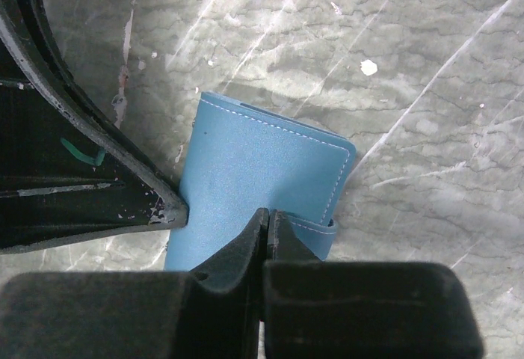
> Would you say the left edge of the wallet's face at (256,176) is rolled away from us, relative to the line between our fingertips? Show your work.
Normal (right, down, forward): (-0.23, 0.25, -0.94)
Line between the fingertips: (1.00, 0.00, -0.08)
Result: Yes
